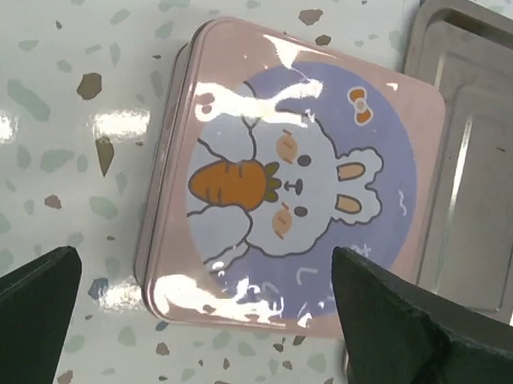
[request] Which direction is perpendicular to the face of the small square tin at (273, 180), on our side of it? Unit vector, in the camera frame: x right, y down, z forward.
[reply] x=0.38, y=0.09, z=-0.92
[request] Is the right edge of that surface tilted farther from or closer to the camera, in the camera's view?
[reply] Farther
